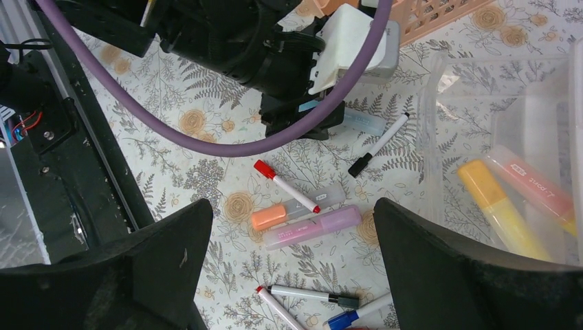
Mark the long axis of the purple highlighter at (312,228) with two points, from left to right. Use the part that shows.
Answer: (264,242) and (359,212)
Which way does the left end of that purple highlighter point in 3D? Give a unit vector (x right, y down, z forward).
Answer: [-0.93, 0.33, 0.16]
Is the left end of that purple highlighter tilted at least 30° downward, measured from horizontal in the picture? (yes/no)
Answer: No
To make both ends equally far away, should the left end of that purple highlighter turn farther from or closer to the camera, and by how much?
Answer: Turn it closer to the camera by 10°
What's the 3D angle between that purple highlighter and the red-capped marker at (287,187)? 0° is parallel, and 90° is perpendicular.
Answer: 56°
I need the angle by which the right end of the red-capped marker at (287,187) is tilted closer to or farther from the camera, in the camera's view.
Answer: Closer to the camera by 25°
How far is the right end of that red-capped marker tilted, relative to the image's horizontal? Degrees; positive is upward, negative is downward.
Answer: -38
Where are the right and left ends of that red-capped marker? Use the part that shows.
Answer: (319,212) and (255,162)
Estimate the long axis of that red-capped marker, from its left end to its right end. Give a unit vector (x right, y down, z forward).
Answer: [0.72, 0.53, -0.45]
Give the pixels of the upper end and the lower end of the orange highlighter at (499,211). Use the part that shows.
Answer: (466,163) and (539,265)
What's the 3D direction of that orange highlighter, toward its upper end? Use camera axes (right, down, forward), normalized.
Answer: [-0.44, -0.85, 0.30]
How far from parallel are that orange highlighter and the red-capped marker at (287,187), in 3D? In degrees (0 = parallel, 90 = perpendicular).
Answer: 26°
